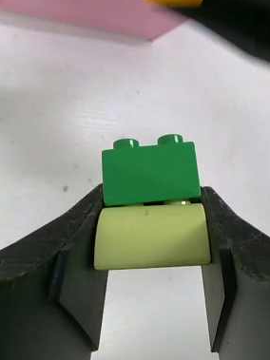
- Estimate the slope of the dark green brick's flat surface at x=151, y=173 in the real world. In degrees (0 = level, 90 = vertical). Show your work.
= Normal (right, down, forward): [-0.06, -0.24, -0.97]
Up: [0.55, -0.08, -0.83]
Result: 38 deg
